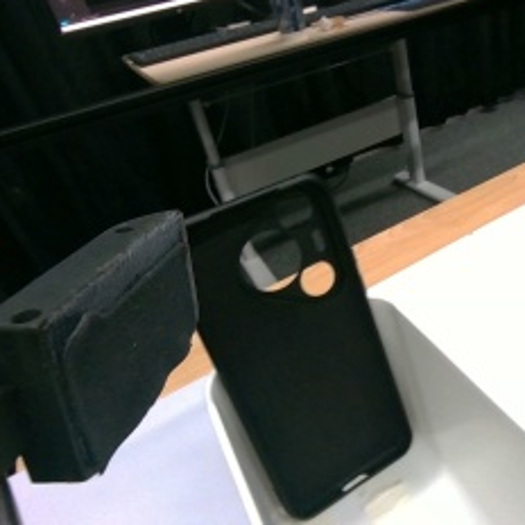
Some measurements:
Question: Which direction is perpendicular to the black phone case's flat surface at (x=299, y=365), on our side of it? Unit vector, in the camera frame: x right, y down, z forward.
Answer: (0.24, 0.18, -0.95)

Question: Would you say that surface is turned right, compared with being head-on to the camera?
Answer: yep

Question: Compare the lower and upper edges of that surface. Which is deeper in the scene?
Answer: the lower edge

